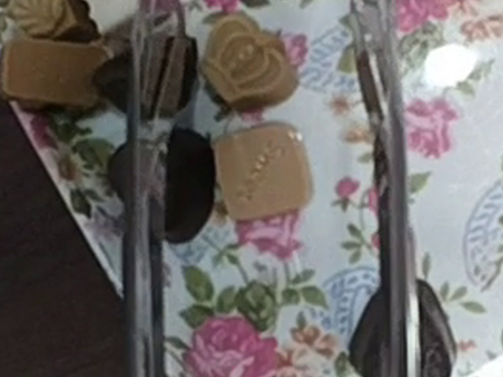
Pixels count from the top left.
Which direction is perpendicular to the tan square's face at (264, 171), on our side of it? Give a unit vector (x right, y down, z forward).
x=-0.17, y=-0.02, z=-0.99

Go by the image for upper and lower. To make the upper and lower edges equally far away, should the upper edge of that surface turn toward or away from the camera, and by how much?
turn it 3 deg toward the camera

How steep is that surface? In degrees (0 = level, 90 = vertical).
2 deg

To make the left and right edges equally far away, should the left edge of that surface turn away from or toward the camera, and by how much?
turn it 8 deg toward the camera

